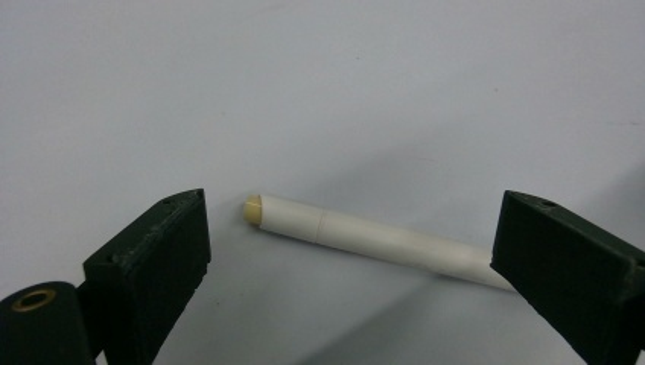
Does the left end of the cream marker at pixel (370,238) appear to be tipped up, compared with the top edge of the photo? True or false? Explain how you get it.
Ends: left (243,206); right (515,275)
Result: True.
